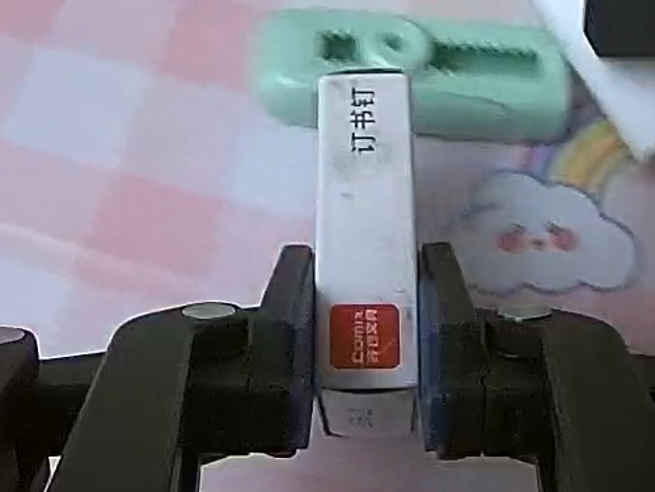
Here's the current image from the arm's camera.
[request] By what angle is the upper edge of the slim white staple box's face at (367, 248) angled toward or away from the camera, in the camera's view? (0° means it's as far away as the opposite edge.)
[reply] 32 deg away from the camera
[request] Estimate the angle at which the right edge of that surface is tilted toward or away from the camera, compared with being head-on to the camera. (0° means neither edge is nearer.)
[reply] 2 deg toward the camera
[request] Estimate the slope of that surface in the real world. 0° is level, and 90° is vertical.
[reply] 11 deg
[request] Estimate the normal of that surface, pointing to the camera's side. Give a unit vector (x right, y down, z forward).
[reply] x=-0.06, y=-0.53, z=-0.85
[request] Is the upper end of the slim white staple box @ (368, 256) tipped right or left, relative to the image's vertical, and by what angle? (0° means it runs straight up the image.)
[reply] 1 deg left
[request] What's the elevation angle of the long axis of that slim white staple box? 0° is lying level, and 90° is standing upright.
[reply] 6 deg
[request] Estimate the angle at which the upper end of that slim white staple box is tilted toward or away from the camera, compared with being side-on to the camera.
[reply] 33 deg away from the camera
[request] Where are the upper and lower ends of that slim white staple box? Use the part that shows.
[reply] (364, 67) and (373, 444)
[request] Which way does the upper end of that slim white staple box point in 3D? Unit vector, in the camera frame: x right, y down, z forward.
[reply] x=0.01, y=-0.85, z=0.53
